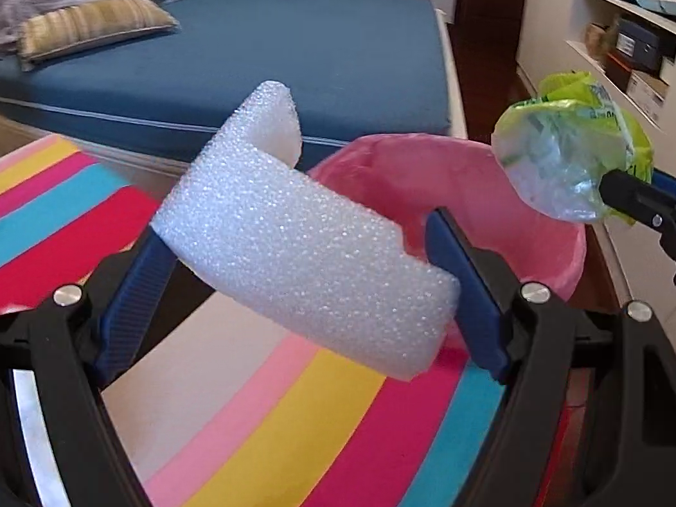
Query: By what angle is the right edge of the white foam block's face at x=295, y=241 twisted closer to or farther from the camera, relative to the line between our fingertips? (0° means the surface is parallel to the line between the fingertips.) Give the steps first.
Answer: Normal (right, down, forward): [0.12, -0.27, -0.95]
Line between the fingertips: [1.00, -0.01, 0.09]
Result: Farther from the camera by 2°.
